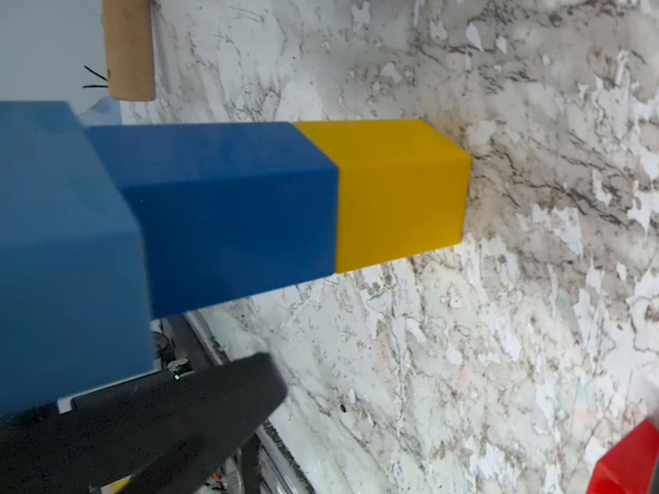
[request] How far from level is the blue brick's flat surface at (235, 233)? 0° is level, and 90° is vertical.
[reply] 87 degrees.
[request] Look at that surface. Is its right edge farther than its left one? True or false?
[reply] True.
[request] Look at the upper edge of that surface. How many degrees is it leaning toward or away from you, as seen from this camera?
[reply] 27 degrees toward me.
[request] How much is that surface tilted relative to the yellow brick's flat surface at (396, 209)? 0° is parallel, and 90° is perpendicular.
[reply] 3 degrees.
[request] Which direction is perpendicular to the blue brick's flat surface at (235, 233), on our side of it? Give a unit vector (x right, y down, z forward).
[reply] (0.42, 0.45, -0.79)
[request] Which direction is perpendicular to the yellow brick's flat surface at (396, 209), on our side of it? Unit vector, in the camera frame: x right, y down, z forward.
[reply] (0.38, 0.48, -0.79)
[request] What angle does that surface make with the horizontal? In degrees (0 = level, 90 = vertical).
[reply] 90 degrees.
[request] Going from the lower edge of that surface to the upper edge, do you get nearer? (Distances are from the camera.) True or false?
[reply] True.
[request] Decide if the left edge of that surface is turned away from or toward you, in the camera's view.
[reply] Toward me.
